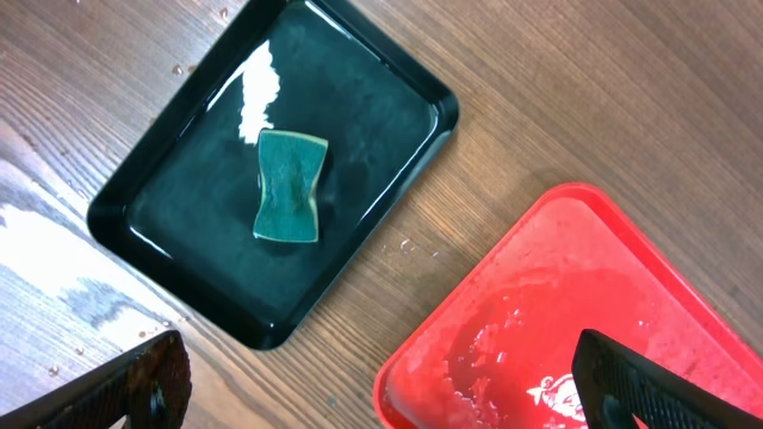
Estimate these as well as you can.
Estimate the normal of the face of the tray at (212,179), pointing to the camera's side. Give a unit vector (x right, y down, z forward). (0.10, 0.08, -0.99)
